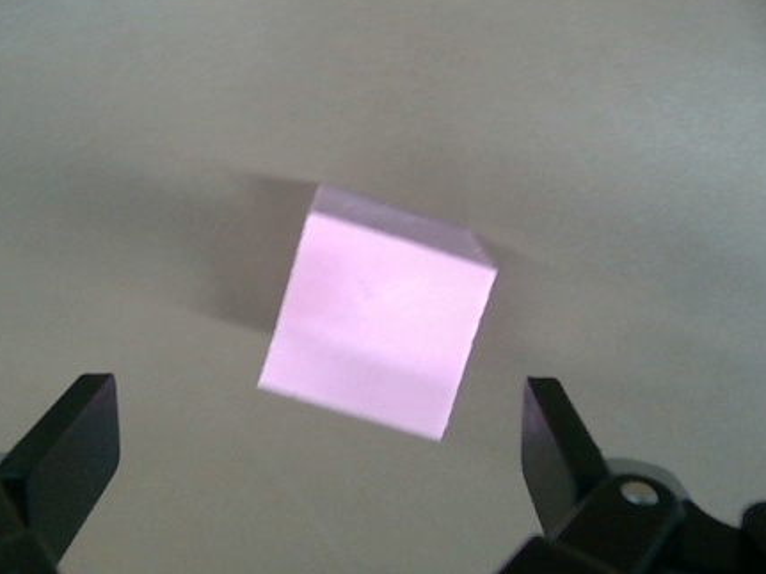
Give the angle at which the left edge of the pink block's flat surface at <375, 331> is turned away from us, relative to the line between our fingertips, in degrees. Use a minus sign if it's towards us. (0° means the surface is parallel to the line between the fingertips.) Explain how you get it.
Normal (right, down, forward): x=0.02, y=0.28, z=-0.96
Line between the fingertips: x=1.00, y=-0.02, z=0.02
Result: 0
